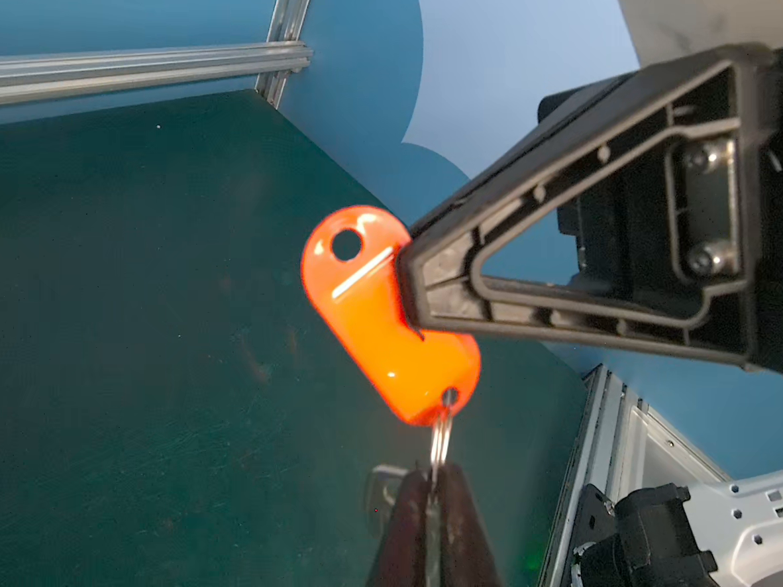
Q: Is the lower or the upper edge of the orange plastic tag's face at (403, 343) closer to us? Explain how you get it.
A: Normal (right, down, forward): x=0.19, y=0.24, z=-0.95
Result: upper
